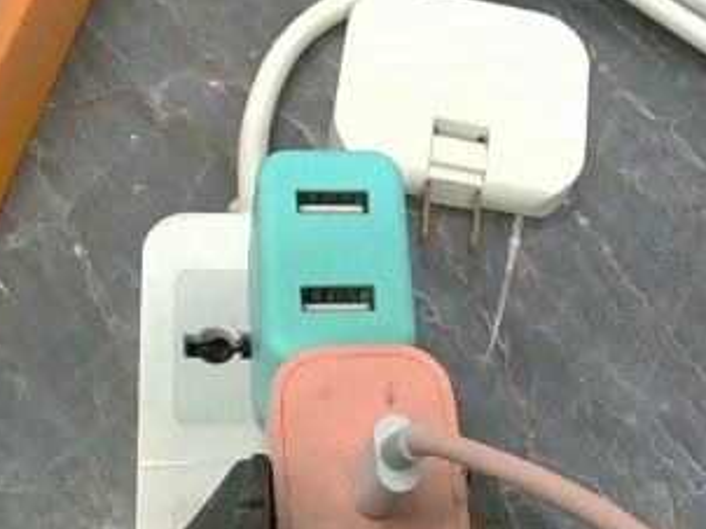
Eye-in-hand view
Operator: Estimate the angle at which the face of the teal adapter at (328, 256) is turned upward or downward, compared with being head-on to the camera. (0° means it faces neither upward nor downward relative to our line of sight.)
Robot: upward by 26 degrees
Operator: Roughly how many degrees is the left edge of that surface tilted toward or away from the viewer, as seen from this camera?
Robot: toward the viewer by 4 degrees
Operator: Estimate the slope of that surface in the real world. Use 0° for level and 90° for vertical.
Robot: 3 degrees
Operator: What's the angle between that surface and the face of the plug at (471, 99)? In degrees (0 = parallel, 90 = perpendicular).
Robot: 3 degrees
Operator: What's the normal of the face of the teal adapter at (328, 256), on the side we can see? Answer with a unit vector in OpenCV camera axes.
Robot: (0.08, -0.43, -0.90)
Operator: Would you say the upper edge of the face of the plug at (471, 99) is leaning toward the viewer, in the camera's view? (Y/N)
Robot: N
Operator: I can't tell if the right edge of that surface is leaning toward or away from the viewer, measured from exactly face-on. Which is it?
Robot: away from the viewer
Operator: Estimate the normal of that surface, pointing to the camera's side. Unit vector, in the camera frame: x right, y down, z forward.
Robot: (0.10, -0.39, -0.92)
